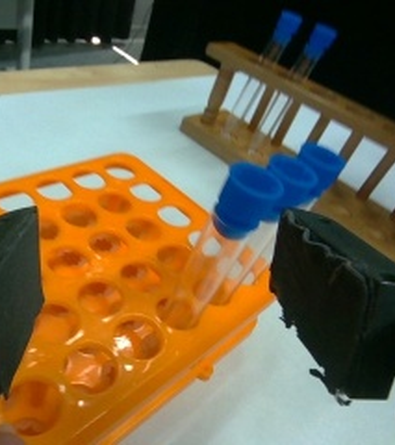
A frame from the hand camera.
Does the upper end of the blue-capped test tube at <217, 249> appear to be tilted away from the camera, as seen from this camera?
nope
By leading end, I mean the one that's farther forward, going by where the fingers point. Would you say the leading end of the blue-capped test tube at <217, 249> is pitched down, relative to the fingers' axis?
yep
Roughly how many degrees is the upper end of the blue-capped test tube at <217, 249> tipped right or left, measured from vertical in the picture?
right by 30 deg
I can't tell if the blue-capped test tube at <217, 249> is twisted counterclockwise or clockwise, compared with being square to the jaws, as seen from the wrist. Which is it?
clockwise
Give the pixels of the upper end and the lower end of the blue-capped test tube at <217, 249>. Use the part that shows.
<263, 168> and <172, 327>
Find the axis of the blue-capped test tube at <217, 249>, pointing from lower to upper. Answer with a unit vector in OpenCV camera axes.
[0.31, -0.66, -0.68]
